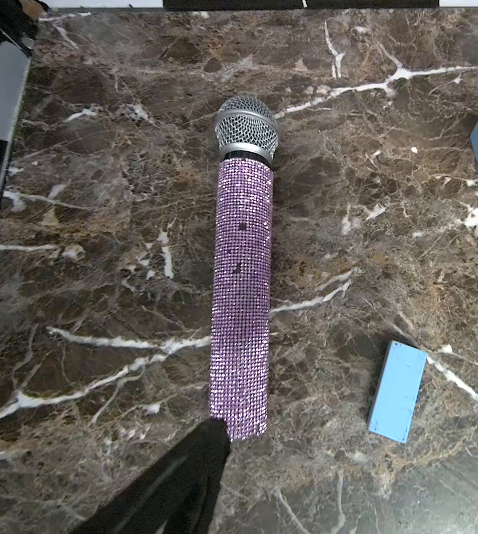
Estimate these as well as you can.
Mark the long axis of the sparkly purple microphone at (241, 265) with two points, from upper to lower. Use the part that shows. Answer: (246, 95) and (236, 441)
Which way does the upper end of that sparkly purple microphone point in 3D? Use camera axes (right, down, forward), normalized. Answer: (0.02, -0.98, 0.21)
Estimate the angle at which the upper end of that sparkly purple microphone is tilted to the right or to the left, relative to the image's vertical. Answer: Right by 2 degrees.
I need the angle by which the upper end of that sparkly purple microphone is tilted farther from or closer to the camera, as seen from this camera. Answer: Farther by 15 degrees.
